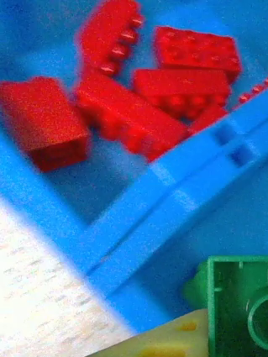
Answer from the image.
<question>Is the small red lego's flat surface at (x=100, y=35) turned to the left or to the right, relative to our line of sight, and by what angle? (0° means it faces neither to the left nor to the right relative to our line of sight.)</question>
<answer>11 degrees right</answer>
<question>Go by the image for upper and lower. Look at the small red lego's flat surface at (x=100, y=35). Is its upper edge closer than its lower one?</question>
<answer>nope</answer>
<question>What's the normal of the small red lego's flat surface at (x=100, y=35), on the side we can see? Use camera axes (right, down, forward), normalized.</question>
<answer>(0.17, -0.31, -0.94)</answer>
